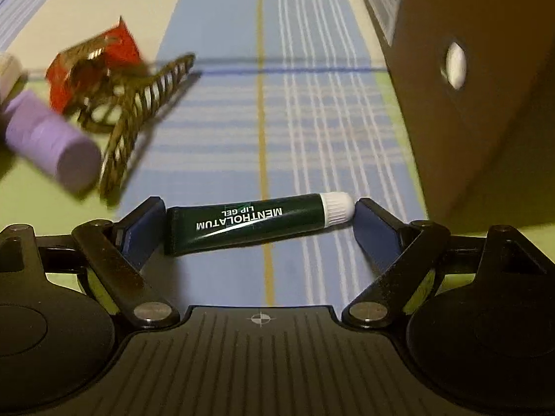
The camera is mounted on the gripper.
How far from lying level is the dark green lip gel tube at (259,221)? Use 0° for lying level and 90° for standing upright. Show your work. Ends: right (354,203); left (162,234)
Axis, left to right (right, down, forward): x=0.97, y=-0.16, z=0.16
Up: x=0.05, y=-0.48, z=-0.88
Result: 1°
